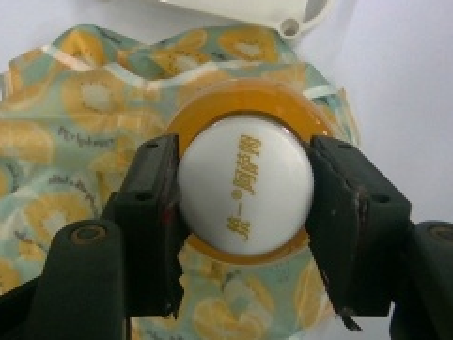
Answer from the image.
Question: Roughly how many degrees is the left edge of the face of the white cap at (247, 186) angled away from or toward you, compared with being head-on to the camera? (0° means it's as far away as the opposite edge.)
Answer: 2° away

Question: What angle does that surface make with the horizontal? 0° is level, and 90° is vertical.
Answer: 4°

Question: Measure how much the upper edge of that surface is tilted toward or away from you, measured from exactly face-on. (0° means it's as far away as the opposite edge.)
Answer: 9° toward

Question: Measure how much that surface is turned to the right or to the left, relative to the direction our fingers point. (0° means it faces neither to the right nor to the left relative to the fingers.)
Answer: 8° left

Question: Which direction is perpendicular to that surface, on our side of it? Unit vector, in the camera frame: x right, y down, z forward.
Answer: [-0.08, 0.12, -0.99]

